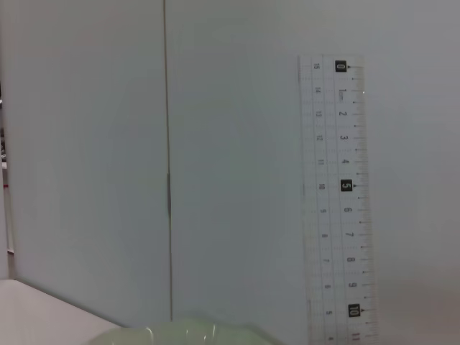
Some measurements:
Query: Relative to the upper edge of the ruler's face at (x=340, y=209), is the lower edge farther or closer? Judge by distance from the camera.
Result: Farther
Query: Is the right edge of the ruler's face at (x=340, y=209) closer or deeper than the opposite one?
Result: Closer
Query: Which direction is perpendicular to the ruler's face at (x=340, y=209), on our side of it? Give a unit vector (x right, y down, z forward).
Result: x=-0.61, y=0.09, z=-0.79
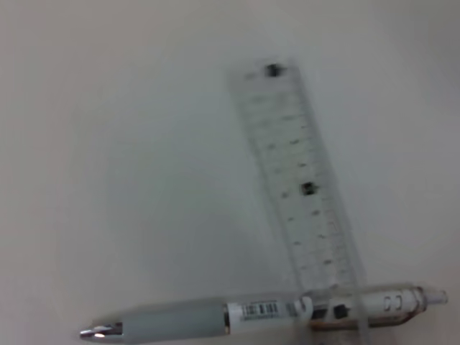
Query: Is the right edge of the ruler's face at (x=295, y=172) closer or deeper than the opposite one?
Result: Deeper
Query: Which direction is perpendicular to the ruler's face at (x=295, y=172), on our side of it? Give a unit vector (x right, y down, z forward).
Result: x=0.15, y=0.01, z=-0.99
